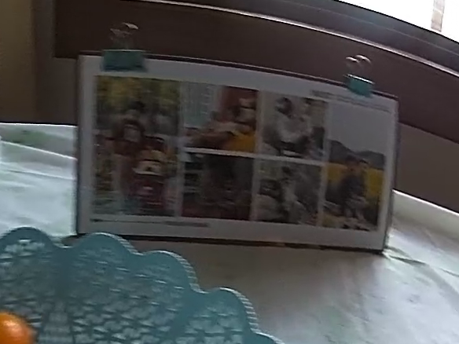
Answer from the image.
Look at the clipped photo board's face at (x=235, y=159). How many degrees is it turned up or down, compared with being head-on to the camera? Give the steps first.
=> Normal (right, down, forward): x=0.33, y=0.09, z=-0.94
Result: Down by 4 degrees.
